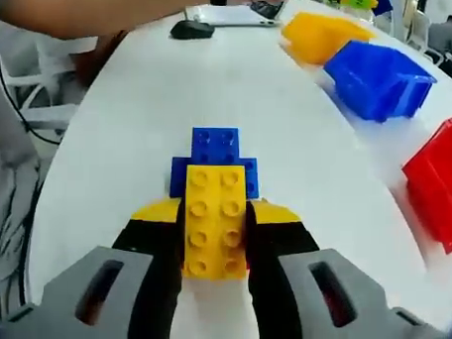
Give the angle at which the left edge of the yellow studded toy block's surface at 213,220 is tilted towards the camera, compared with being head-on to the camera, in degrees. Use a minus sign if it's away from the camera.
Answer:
0
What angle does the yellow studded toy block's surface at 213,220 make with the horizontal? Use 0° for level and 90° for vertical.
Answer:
20°.
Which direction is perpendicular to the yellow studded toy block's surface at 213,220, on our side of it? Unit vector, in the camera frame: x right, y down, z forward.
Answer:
x=0.05, y=-0.27, z=-0.96
